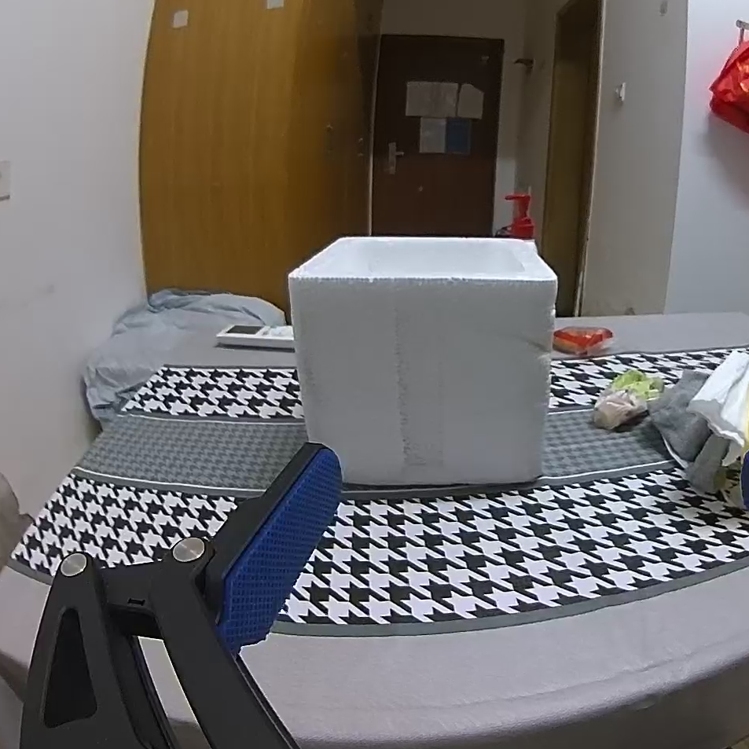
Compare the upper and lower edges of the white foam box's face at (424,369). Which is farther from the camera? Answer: Lower.
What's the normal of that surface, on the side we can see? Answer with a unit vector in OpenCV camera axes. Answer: x=-0.13, y=0.42, z=-0.90
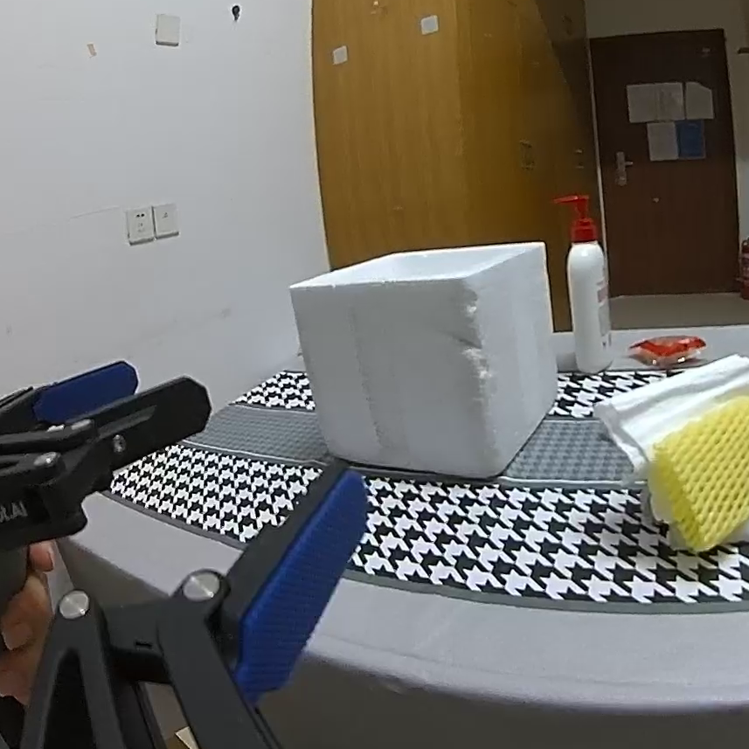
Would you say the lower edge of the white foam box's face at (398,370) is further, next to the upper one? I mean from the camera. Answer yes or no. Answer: Yes.
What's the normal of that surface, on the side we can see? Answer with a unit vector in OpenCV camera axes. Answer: x=-0.56, y=0.35, z=-0.75
